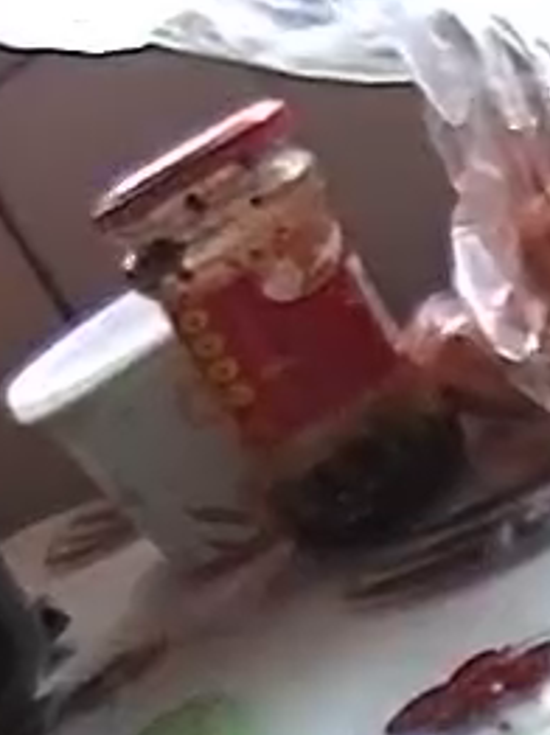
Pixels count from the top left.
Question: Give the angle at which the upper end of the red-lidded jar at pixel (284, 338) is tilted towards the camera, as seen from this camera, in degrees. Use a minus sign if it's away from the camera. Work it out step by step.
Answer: Ends: upper (181, 141); lower (390, 535)
Axis, lower to upper (right, down, forward): (-0.47, -0.85, -0.21)
Result: 12

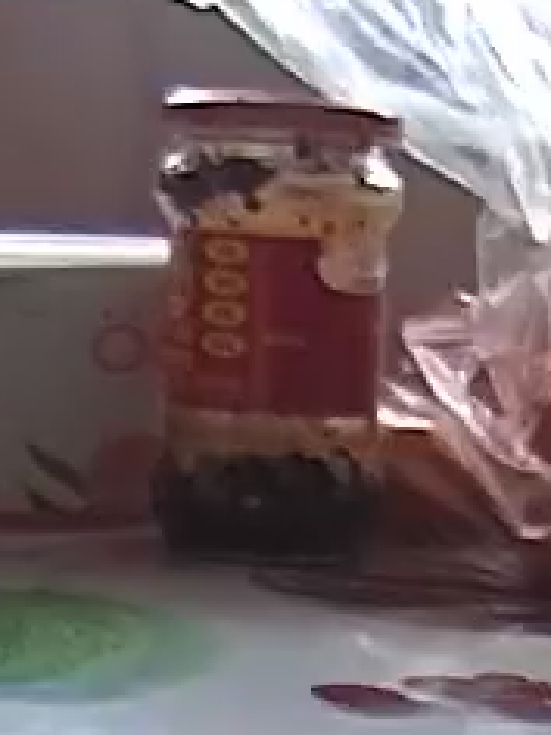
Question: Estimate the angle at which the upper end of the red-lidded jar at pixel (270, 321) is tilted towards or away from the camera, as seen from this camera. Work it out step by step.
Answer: Ends: upper (272, 91); lower (266, 555)
Axis, lower to upper (right, down, forward): (0.03, -1.00, -0.08)
Result: towards by 3 deg

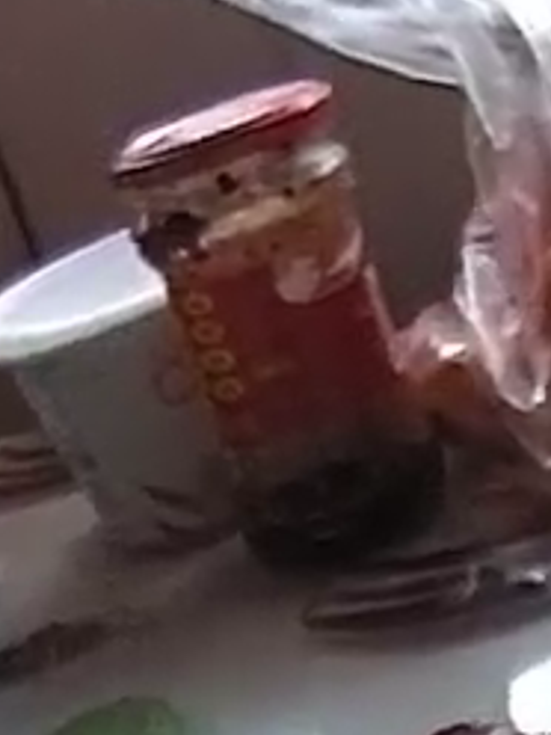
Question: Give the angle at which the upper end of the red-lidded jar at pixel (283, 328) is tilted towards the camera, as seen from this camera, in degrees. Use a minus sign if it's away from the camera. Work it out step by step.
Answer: Ends: upper (214, 101); lower (358, 556)
Axis, lower to upper (right, down, forward): (-0.31, -0.91, -0.28)
Result: 15

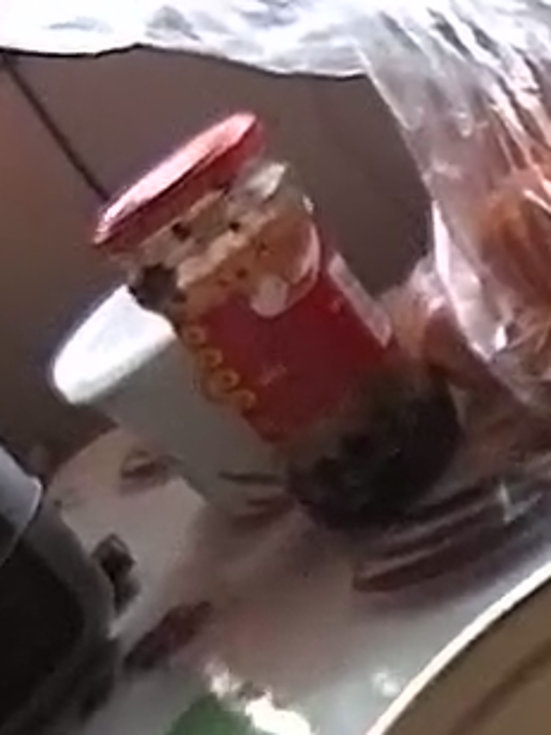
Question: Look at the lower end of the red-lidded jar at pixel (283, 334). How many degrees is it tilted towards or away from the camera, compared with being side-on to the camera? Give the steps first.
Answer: Ends: lower (416, 500); upper (153, 167)
Axis, upper to lower (right, down, forward): (0.62, 0.74, 0.28)
Result: away by 16 deg

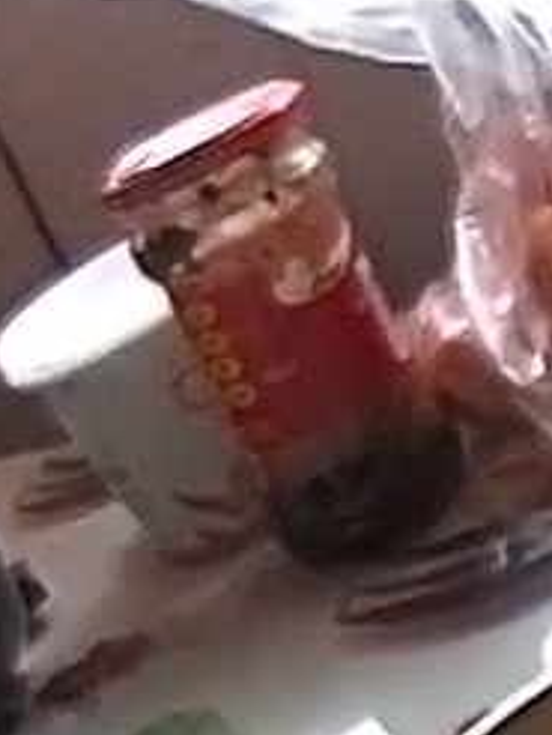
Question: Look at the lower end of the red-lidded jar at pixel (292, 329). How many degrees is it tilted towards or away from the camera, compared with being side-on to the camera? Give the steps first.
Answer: Ends: lower (398, 546); upper (192, 111)
Axis, upper to lower (right, down, forward): (0.44, 0.85, 0.28)
Result: away by 16 deg

